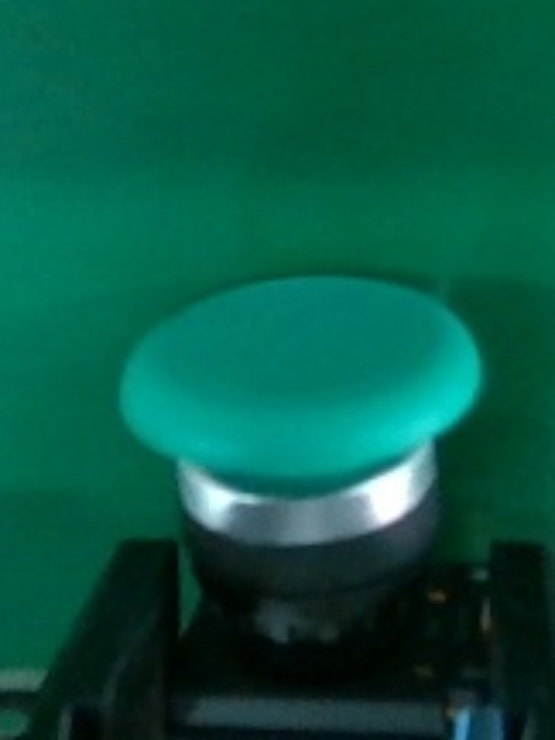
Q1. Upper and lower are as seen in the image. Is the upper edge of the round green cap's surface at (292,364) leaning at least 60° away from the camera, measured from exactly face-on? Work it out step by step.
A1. Normal (right, down, forward): x=-0.12, y=-0.77, z=-0.63
Result: no

